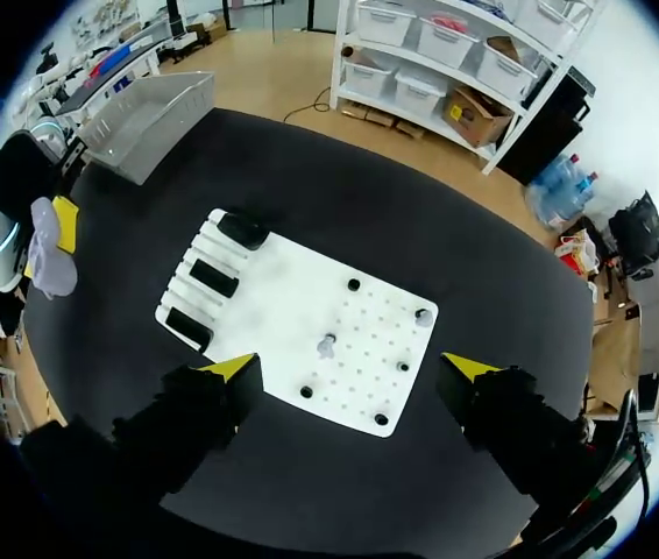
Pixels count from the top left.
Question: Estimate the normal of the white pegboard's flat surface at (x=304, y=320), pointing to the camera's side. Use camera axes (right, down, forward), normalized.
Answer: [0.04, -0.29, -0.96]

